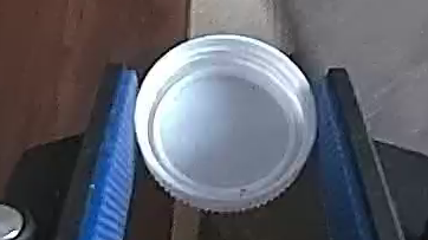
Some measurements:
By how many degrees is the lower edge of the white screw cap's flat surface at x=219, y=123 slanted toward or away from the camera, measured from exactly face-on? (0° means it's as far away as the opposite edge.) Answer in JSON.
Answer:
{"direction": "toward", "degrees": 7}
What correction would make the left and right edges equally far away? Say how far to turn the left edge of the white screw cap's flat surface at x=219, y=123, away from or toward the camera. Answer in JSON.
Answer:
{"turn": "away", "degrees": 5}
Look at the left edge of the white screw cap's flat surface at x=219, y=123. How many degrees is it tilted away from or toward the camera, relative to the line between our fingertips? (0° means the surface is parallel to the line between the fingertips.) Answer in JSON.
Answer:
{"direction": "toward", "degrees": 5}
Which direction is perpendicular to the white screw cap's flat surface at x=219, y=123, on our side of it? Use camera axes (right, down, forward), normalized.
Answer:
(0.09, -0.13, -0.99)
